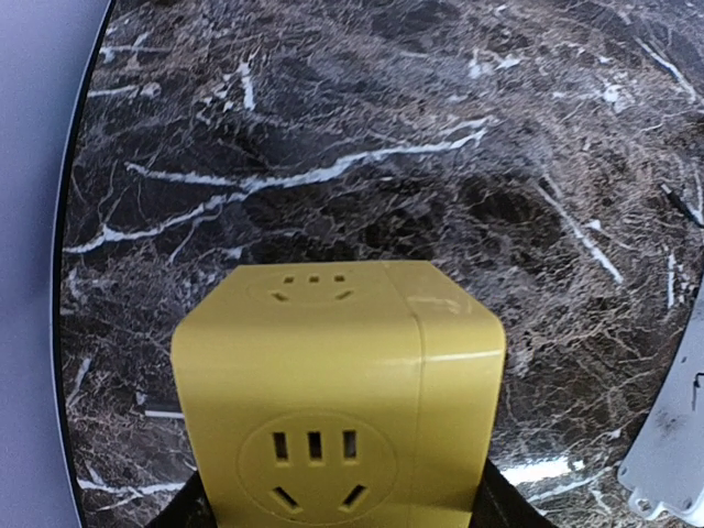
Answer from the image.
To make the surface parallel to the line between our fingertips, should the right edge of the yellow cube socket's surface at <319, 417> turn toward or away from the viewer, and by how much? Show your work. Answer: Normal (right, down, forward): [0.07, 0.18, -0.98]
Line between the fingertips: [1.00, -0.02, 0.01]
Result: Turn it 3 degrees toward the viewer
